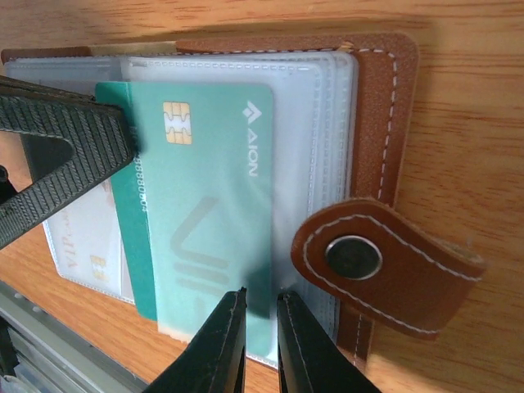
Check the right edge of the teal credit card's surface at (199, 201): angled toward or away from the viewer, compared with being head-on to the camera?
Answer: Toward.
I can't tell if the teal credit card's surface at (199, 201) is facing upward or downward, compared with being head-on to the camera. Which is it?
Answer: Down.
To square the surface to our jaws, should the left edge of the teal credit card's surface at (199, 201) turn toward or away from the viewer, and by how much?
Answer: Turn it toward the viewer by 23°.
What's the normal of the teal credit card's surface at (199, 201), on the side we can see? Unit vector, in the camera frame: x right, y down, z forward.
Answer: (-0.40, 0.35, -0.85)
